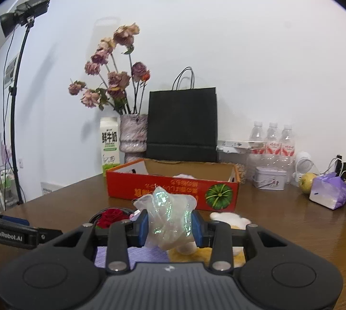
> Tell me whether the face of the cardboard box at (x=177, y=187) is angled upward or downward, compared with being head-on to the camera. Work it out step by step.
Normal (right, down, forward): x=-0.29, y=0.16, z=-0.94
Result: Down.
